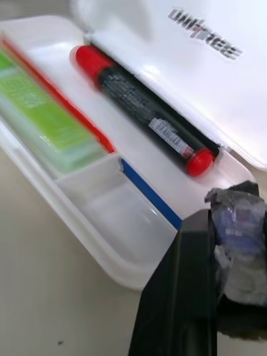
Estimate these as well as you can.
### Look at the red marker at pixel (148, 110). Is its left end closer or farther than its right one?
farther

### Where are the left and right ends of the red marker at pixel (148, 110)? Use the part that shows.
(76, 46) and (210, 166)

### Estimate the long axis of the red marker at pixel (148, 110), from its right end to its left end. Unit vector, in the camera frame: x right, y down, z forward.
(-0.58, -0.62, 0.53)

